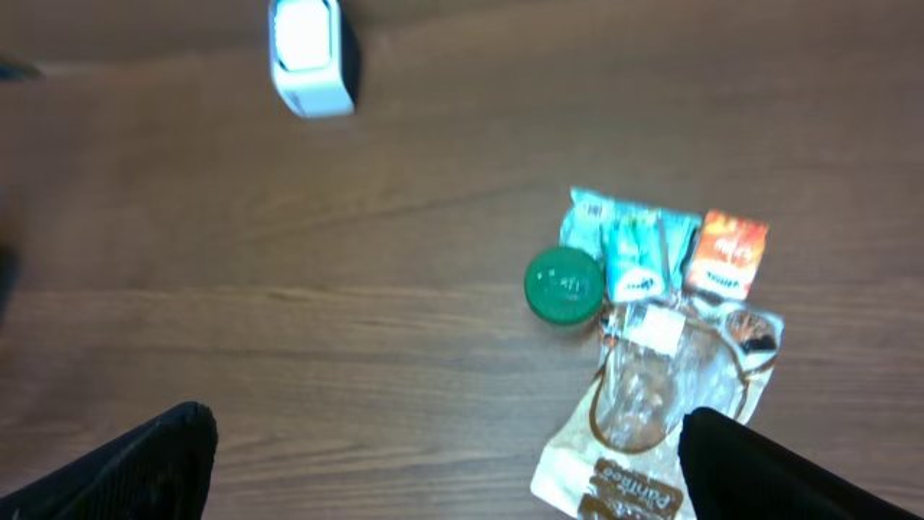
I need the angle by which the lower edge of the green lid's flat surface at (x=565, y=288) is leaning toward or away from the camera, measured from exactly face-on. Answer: 11 degrees toward.
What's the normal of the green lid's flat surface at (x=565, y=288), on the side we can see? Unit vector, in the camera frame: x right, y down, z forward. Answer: x=-0.24, y=-0.24, z=-0.94
